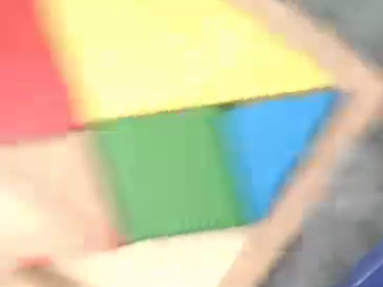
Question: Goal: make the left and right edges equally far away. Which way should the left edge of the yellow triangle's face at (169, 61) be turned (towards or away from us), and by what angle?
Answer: turn it 13° towards us

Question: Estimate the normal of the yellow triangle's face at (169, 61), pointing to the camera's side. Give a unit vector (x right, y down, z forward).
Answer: (-0.18, 0.05, -0.98)

